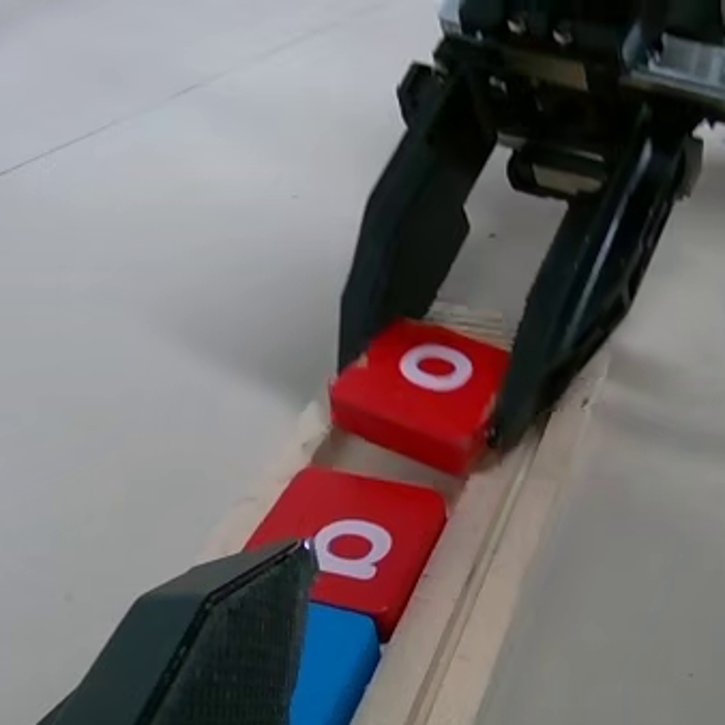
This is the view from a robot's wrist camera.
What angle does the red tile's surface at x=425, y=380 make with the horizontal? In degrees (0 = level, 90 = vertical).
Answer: 8 deg
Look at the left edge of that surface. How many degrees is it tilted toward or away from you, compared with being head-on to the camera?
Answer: 3 deg away from me
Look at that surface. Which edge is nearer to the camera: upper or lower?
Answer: the lower edge
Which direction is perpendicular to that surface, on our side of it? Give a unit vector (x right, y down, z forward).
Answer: [-0.09, -0.74, -0.66]
